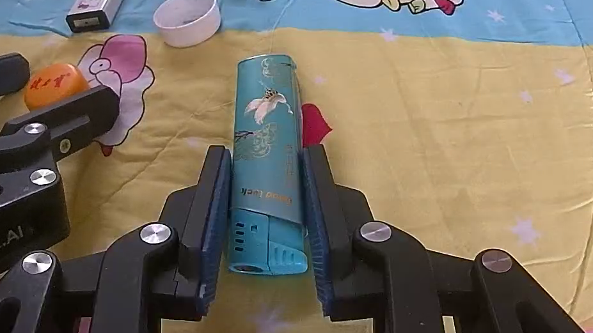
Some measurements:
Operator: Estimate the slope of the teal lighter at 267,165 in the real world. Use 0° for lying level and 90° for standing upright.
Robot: 3°.
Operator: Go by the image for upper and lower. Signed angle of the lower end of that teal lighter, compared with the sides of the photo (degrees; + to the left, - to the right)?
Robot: 1
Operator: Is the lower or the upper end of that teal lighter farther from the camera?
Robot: Upper.
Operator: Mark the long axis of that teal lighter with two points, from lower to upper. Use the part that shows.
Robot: 266,275 and 268,54
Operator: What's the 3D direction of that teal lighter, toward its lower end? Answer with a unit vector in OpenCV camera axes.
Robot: [0.04, 0.83, -0.56]
